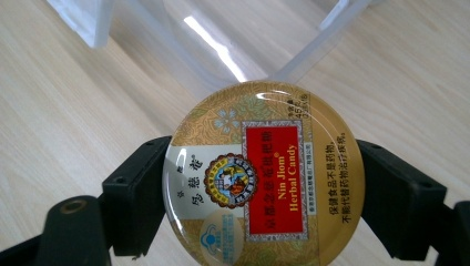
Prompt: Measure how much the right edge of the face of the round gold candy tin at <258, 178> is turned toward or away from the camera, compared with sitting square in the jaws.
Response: Away by 1 deg

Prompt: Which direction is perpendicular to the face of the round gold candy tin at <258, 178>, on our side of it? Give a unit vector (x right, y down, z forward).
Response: x=0.03, y=-0.11, z=-0.99

